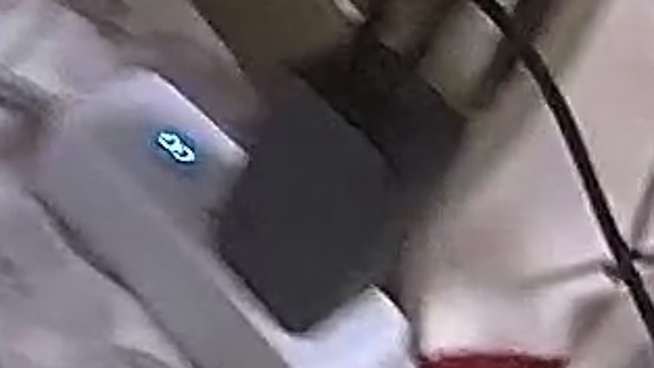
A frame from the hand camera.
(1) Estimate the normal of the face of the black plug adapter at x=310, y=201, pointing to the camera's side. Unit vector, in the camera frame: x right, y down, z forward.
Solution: (-0.57, 0.35, -0.74)
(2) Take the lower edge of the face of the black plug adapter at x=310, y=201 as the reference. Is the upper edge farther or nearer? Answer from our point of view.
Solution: nearer
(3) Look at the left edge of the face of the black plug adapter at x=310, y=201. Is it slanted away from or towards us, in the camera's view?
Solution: away from us
